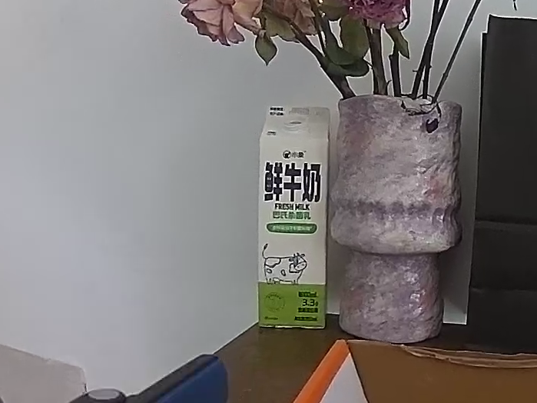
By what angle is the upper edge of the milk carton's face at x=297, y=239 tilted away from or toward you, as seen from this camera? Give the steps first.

Normal (right, down, forward): x=-0.15, y=0.06, z=-0.99
Result: 8 degrees toward me

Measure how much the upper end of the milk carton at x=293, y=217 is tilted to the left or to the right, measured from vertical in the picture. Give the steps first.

Ends: upper x=298, y=106; lower x=292, y=327
Result: 1 degree to the right

